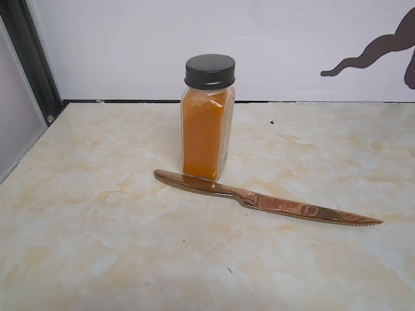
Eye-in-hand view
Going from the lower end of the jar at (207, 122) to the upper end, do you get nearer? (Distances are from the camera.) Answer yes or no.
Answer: Yes.
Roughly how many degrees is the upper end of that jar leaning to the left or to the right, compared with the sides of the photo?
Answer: 3 deg right.
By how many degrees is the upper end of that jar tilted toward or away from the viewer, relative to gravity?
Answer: 6 deg away.
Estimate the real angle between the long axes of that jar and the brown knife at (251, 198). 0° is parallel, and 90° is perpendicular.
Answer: 87 deg.
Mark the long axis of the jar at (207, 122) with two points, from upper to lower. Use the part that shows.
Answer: (211, 54) and (203, 180)
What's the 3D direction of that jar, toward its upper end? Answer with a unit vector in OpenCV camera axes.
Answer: [0.05, -0.87, -0.49]
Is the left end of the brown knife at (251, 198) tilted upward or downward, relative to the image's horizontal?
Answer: Up.
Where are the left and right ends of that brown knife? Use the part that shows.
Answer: (153, 174) and (380, 229)
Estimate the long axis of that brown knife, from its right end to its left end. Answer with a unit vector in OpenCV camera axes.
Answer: [-0.97, -0.20, 0.17]
